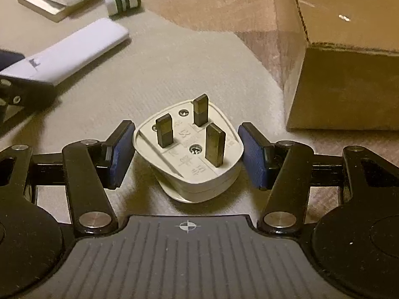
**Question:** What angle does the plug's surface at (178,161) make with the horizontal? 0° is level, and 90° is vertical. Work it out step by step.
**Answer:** Normal (right, down, forward): [-0.06, -0.53, -0.85]
Up: [-0.02, -0.53, -0.85]
Result: 2 deg

